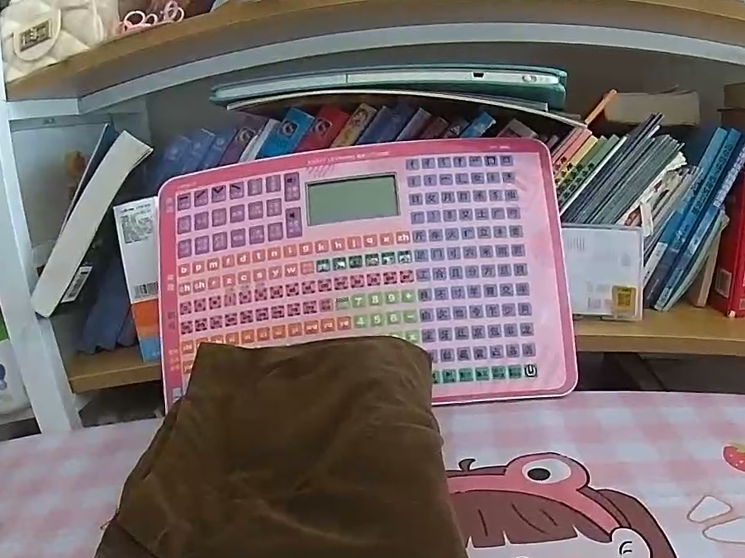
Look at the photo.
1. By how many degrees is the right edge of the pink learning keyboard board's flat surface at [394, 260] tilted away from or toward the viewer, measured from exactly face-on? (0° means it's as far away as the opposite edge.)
1° toward.
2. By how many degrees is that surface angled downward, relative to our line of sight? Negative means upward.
-16
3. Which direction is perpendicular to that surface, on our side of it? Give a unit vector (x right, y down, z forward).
[-0.05, -0.25, -0.97]
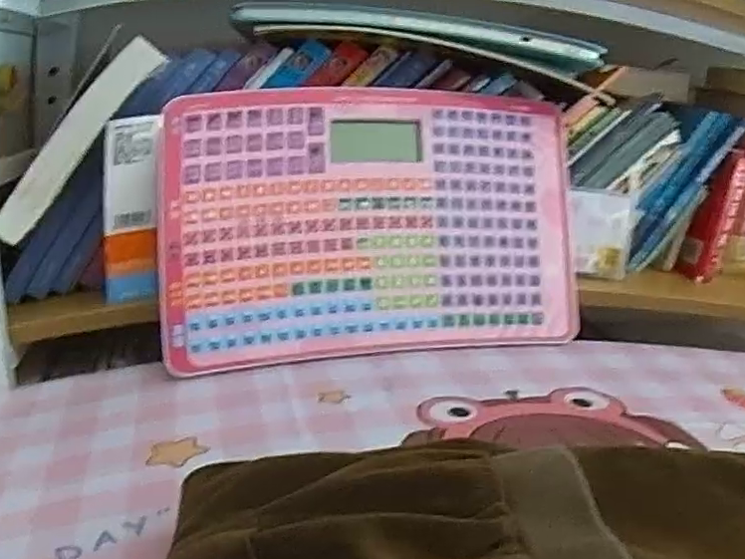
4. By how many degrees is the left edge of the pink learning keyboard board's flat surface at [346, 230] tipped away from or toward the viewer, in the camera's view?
14° toward.
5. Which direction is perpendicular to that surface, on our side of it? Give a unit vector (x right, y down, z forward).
[0.26, -0.21, -0.94]
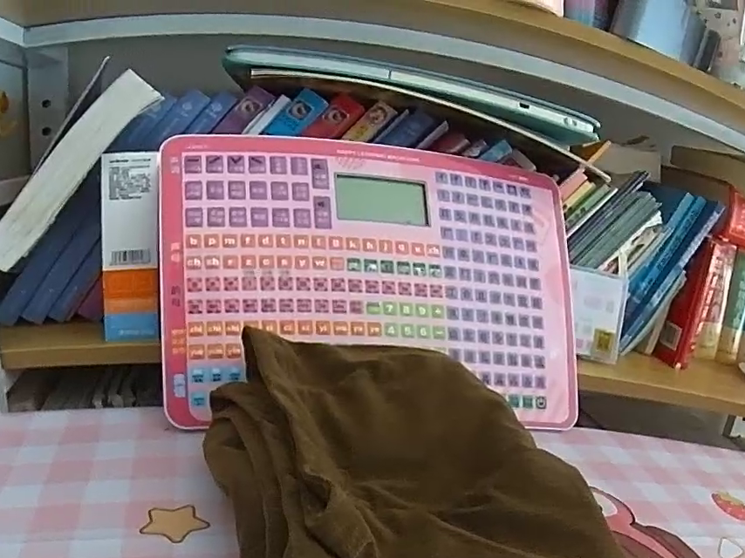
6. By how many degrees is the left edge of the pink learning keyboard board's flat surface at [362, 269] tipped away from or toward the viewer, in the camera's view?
18° toward.
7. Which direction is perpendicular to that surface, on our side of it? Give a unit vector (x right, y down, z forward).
[0.32, -0.25, -0.92]
